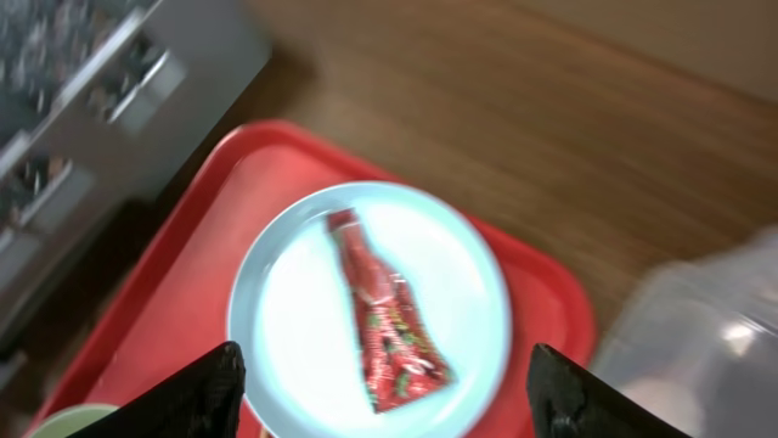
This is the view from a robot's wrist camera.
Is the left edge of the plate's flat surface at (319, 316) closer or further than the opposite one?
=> Further
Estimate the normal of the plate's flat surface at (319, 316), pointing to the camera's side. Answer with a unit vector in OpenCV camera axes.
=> (-0.10, -0.22, -0.97)
